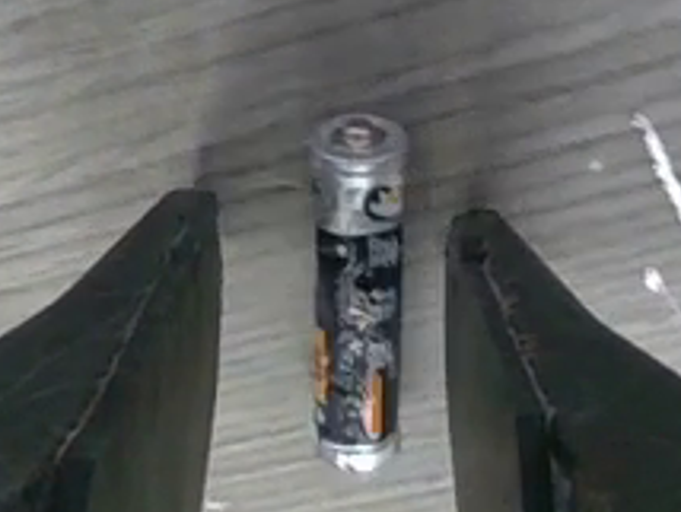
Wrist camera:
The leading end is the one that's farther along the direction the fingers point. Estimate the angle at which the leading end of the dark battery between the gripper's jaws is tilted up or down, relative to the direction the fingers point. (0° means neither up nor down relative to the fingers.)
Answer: 61° up
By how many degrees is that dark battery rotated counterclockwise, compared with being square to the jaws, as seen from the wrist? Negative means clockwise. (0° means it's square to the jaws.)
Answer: 0
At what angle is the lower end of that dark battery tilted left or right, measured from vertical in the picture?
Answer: 1° left
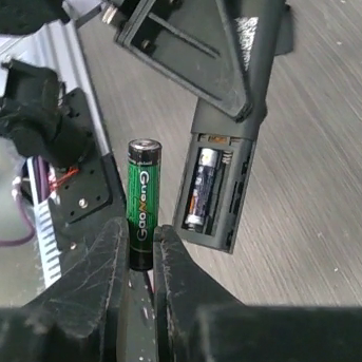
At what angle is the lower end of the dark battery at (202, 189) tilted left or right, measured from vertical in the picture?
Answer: 11° left
